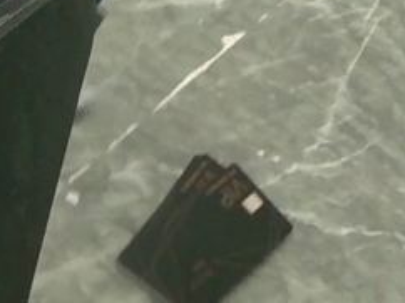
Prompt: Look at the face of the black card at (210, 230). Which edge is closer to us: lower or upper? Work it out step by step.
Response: Normal (right, down, forward): (0.24, -0.49, -0.84)
Result: lower

